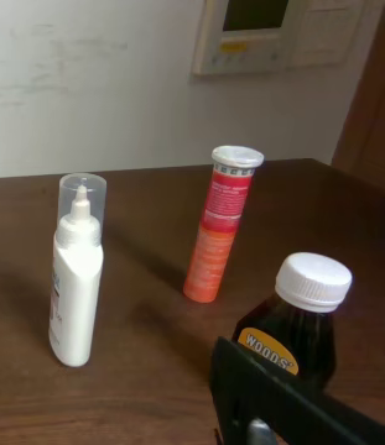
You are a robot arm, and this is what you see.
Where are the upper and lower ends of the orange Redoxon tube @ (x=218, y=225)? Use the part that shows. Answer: (x=242, y=146) and (x=196, y=301)
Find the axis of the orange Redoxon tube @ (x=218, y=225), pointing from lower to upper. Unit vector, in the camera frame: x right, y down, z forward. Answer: [0.20, -0.87, -0.45]
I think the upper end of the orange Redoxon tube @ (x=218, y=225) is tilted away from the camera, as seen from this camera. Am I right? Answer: no
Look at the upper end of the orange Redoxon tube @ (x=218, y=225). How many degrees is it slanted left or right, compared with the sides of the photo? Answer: right by 17 degrees
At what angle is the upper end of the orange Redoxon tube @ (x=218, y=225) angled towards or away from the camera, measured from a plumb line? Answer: 0 degrees
